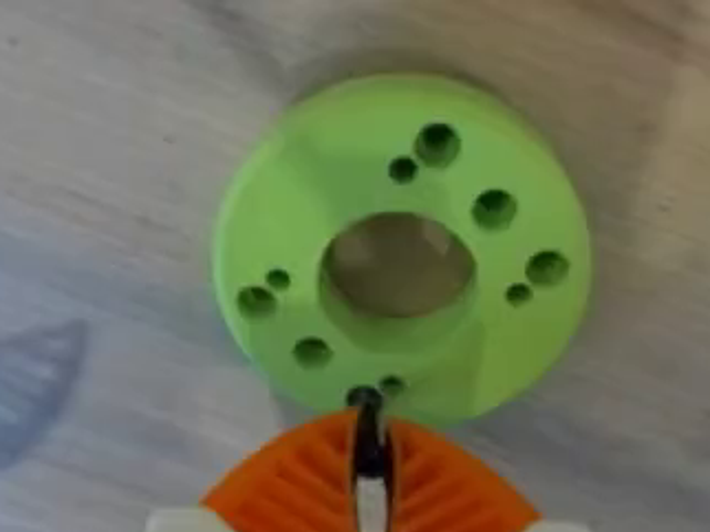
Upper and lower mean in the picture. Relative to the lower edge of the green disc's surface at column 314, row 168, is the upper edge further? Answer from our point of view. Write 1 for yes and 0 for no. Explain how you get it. Normal (right, down, forward): [-0.09, 0.46, -0.88]
Result: 0
